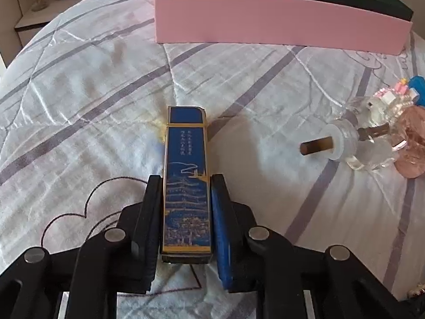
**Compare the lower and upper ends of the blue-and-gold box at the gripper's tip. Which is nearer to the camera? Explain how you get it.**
Ends: lower 189,262; upper 186,105
Axis, upper to lower (right, down, forward): x=0.08, y=0.77, z=-0.63
Result: the lower end

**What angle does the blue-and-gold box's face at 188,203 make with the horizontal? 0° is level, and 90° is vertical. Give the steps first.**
Normal (right, down, forward): x=0.08, y=-0.63, z=-0.77
Up: x=0.10, y=-0.58, z=-0.81
Result: 4°

